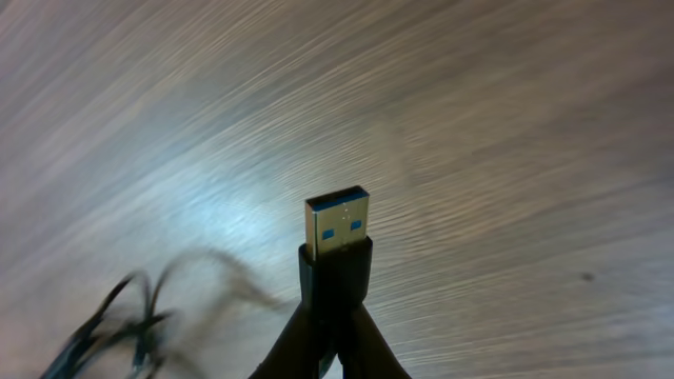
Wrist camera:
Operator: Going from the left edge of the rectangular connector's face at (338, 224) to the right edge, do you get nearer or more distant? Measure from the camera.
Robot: more distant
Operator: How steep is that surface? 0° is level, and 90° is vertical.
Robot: 52°
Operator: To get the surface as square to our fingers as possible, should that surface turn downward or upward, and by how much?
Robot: turn it upward by 6°
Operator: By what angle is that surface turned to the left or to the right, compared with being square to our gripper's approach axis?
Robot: to the right by 28°
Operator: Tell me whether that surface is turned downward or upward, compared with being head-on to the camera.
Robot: downward
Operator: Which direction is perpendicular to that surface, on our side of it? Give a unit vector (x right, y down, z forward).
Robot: x=0.47, y=0.45, z=-0.76
